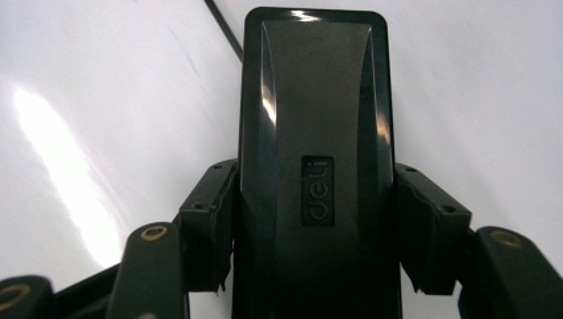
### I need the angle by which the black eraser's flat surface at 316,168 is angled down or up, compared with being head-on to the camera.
9 degrees up

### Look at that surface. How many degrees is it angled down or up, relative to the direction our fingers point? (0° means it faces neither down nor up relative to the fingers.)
29 degrees up

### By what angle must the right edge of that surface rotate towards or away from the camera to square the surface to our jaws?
0 degrees

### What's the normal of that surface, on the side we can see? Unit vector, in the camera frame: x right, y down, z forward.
(0.01, -0.19, -0.98)

